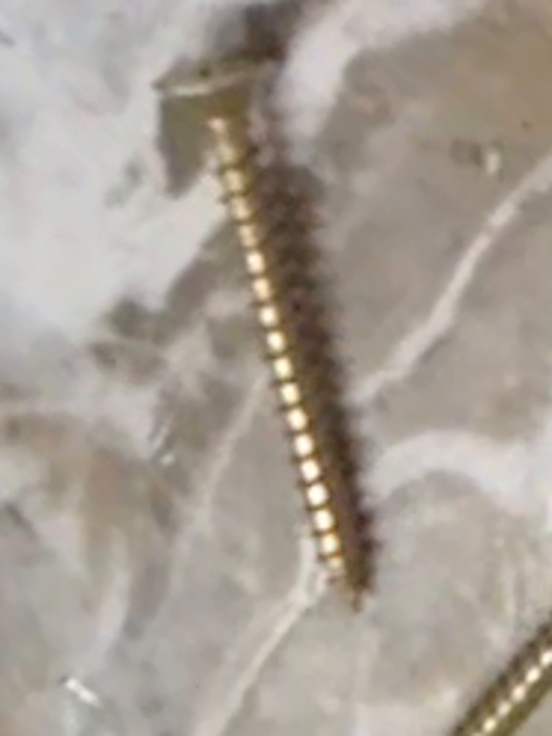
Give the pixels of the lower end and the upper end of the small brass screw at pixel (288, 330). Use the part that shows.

(357, 599) and (217, 56)

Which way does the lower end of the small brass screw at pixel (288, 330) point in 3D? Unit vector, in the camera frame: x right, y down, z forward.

[0.25, 0.94, 0.21]

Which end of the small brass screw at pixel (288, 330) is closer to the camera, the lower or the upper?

the upper end

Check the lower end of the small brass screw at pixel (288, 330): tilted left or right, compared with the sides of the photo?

right

